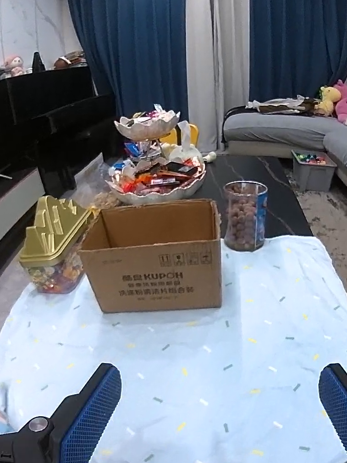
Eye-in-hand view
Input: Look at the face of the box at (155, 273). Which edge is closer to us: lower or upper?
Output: The upper edge
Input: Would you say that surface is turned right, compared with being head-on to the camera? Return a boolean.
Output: False
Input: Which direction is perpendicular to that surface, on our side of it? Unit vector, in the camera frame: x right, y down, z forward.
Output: x=-0.07, y=0.54, z=-0.84
